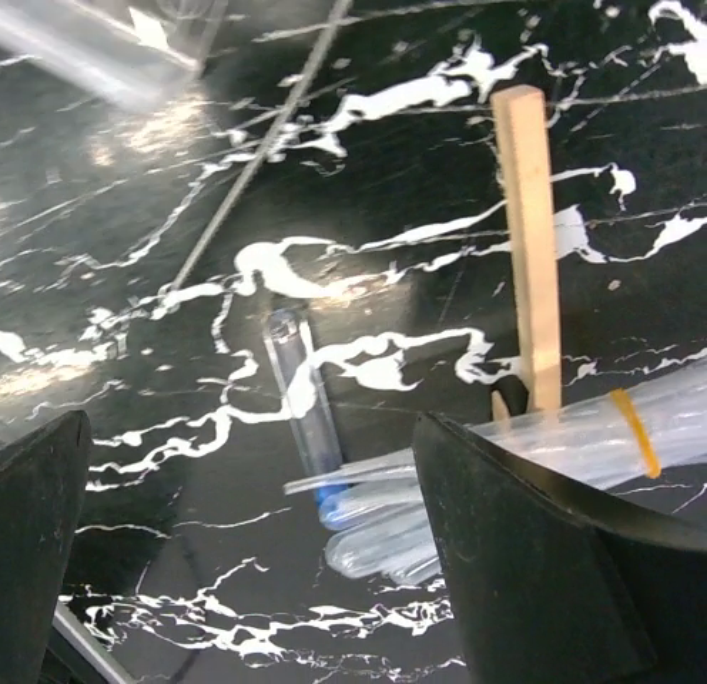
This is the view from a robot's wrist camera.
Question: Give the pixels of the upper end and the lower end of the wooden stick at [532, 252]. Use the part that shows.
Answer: [517, 86] and [545, 409]

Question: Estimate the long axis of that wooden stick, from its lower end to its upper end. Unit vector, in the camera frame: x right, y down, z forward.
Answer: (-0.23, -0.83, -0.51)

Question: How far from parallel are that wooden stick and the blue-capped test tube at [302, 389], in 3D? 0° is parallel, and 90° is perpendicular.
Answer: 2°.

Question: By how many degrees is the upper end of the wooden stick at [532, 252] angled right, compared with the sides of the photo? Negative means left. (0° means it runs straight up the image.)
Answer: -5

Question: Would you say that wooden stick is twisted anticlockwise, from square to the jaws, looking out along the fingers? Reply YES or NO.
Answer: YES

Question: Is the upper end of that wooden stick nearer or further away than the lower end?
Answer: Nearer.

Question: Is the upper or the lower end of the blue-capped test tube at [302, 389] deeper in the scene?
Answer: Lower.

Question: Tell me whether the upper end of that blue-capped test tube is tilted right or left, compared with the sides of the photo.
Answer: Left.

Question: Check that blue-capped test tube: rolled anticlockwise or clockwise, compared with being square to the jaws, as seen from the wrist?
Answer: Anticlockwise.

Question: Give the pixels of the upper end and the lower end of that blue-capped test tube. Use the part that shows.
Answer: [277, 308] and [328, 472]

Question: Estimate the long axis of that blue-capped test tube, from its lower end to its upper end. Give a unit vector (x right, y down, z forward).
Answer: (-0.20, -0.82, -0.53)

